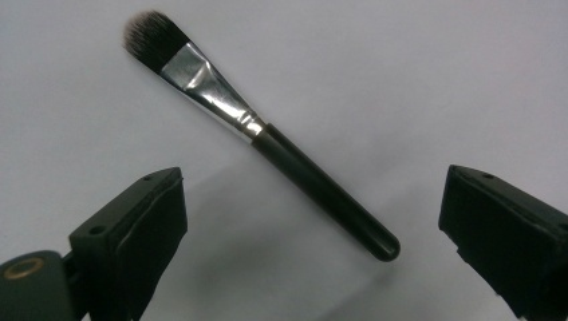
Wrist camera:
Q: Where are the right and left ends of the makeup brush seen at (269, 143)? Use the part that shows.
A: (397, 256) and (130, 20)
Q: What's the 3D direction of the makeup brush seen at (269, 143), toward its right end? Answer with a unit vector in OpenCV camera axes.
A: x=0.75, y=0.66, z=-0.04
